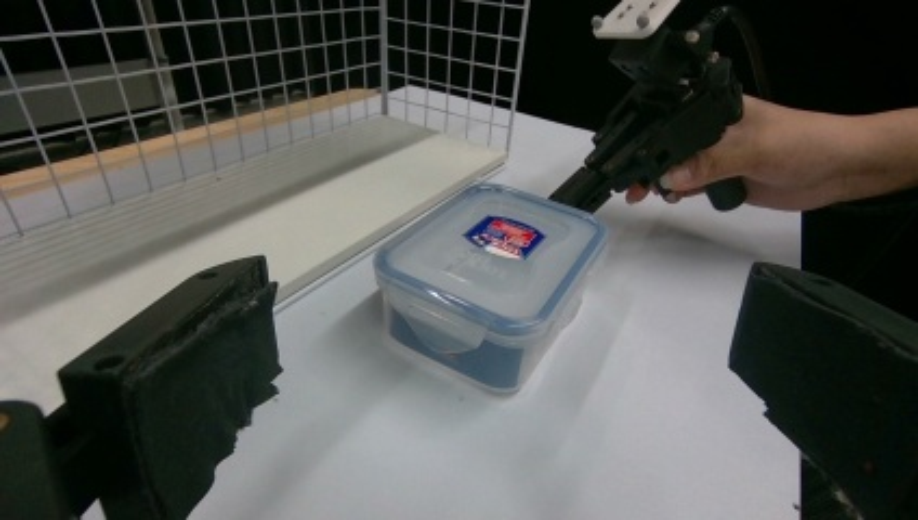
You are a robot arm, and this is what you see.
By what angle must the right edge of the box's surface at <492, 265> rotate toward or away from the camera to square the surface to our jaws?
turn it toward the camera by 5 degrees
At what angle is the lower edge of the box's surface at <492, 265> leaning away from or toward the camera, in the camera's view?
toward the camera by 54 degrees
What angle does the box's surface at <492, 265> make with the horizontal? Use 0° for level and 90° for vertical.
2 degrees
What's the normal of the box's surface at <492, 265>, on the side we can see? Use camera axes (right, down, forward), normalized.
x=0.09, y=-0.81, z=-0.58
